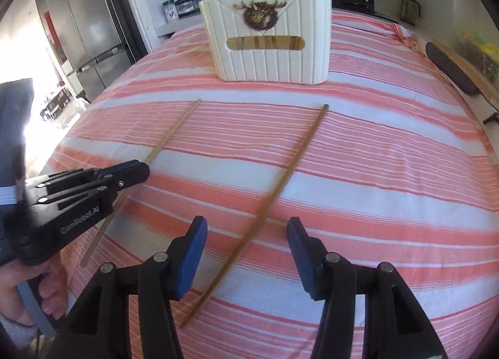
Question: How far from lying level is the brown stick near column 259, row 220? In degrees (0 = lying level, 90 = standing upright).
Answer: 1 degree.

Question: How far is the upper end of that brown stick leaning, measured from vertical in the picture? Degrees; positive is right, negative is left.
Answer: 33

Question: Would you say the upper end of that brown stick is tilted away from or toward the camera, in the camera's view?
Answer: Away.

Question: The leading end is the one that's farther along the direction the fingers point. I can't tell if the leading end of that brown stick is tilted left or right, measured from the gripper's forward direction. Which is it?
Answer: Right.

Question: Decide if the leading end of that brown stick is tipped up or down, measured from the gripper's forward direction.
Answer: Up.

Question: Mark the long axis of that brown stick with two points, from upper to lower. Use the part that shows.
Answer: column 326, row 104 and column 180, row 327

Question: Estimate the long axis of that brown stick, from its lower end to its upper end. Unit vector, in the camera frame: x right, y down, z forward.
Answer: x=0.54, y=-0.75, z=0.39

